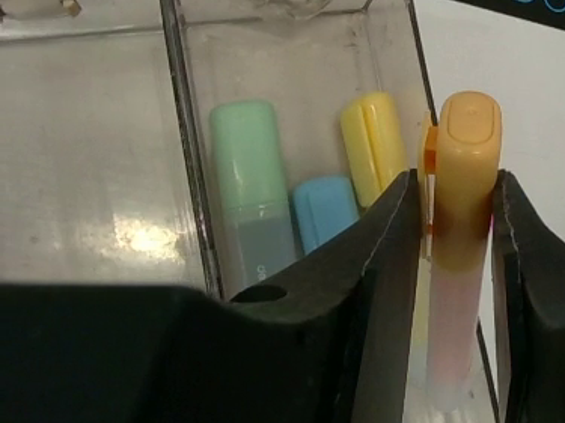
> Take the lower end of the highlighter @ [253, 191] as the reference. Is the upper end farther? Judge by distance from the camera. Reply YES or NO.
YES
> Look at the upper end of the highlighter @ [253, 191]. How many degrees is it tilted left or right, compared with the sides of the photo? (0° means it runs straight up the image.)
Left by 11 deg
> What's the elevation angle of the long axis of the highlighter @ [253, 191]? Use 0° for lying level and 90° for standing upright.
12 deg
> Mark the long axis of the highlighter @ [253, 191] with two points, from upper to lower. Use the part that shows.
[236, 102] and [270, 281]
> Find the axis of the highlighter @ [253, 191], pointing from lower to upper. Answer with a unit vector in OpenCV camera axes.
x=-0.21, y=-0.95, z=0.24
